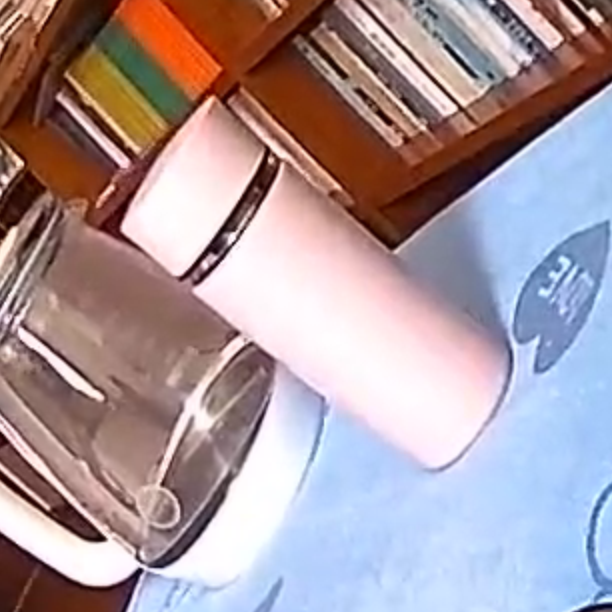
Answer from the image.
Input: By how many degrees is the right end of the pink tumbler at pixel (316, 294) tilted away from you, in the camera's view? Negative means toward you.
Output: 14
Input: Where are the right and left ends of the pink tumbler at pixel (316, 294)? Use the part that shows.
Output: (478, 434) and (164, 144)
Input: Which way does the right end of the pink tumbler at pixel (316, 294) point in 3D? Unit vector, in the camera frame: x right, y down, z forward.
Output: x=0.75, y=0.62, z=0.24
